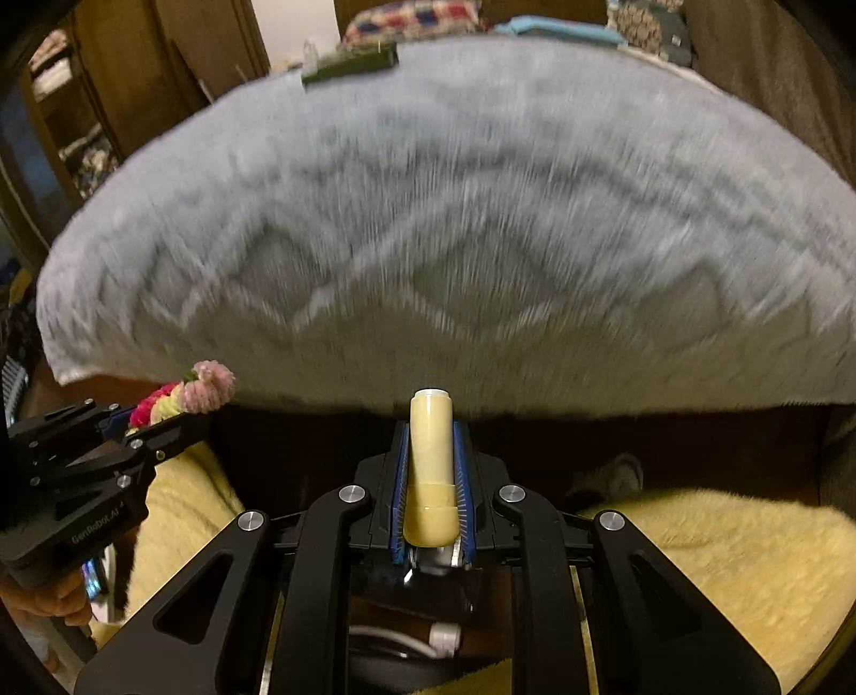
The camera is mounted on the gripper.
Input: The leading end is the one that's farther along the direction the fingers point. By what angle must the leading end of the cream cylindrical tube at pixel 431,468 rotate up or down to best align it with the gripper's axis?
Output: turn it down by 44°
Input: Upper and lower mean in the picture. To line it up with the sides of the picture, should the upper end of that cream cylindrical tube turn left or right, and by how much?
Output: turn it left by 1°
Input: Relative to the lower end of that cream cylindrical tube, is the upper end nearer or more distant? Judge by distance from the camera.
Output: more distant
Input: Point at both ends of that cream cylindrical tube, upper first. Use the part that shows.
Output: 432,388 and 429,547
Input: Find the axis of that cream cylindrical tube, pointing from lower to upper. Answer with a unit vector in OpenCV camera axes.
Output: x=0.02, y=-0.85, z=0.53
